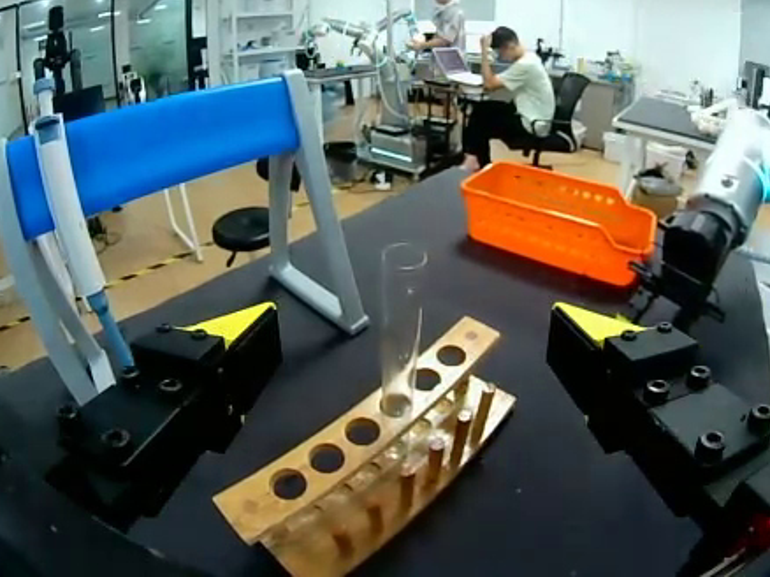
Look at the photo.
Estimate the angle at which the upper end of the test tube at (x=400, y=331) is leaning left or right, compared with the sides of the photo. right by 2 deg
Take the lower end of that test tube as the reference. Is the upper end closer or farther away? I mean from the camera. closer
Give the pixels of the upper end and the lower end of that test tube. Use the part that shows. (x=404, y=243) and (x=397, y=417)
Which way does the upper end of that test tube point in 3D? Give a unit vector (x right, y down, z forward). x=0.01, y=-0.78, z=-0.62
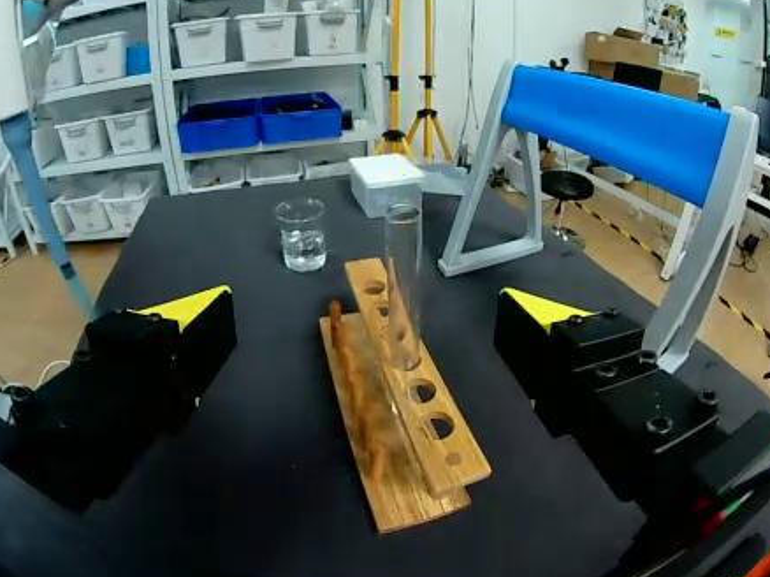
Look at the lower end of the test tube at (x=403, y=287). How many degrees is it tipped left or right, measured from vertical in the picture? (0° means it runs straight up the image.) left by 1 deg
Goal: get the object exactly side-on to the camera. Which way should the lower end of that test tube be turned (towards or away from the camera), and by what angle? turn it towards the camera by 45 deg
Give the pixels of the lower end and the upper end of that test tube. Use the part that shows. (x=401, y=368) and (x=403, y=204)
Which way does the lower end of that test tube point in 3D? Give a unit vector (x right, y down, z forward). x=0.02, y=0.73, z=0.68
